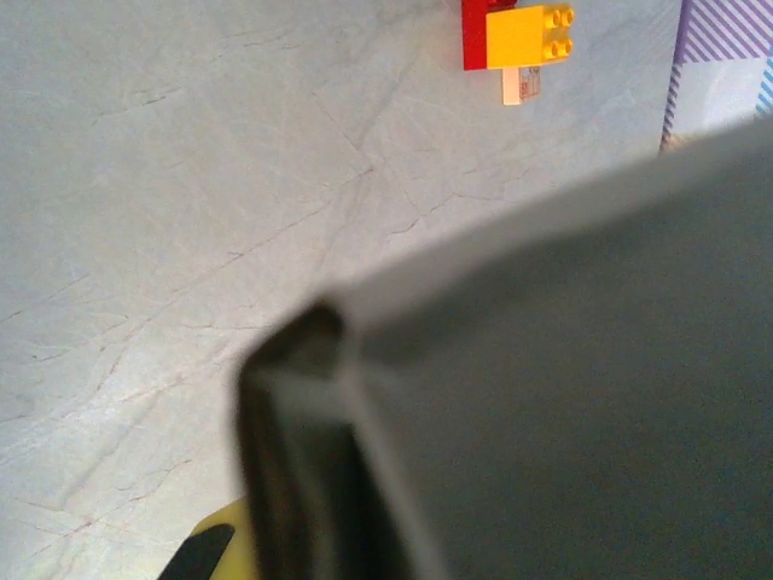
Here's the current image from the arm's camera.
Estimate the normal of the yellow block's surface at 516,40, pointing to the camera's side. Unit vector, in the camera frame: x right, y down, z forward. x=-0.73, y=0.40, z=-0.56
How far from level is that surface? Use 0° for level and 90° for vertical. 89°
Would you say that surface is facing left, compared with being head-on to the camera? yes
